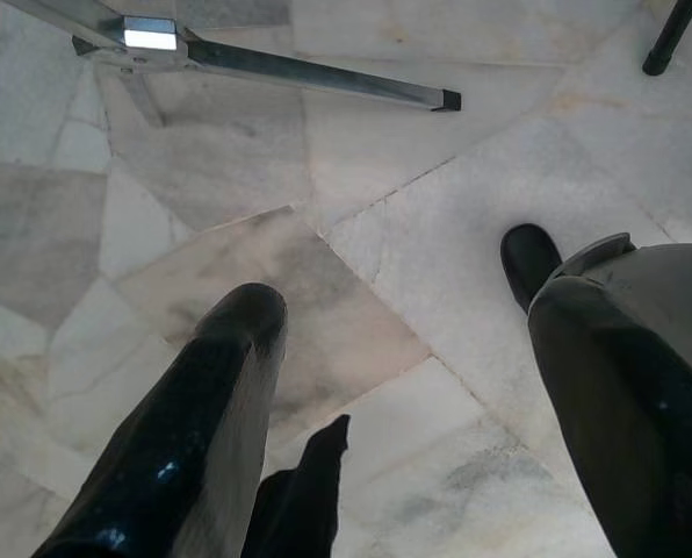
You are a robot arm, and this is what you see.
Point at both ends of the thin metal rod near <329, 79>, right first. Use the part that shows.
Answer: <461, 104> and <187, 52>
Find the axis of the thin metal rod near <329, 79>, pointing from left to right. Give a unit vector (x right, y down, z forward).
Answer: x=0.75, y=-0.15, z=0.64
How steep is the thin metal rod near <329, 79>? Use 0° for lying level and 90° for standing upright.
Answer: 55°
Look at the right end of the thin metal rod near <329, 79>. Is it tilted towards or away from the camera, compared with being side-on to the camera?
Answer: away from the camera
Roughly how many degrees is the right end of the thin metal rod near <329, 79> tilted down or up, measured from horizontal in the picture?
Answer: down by 11°
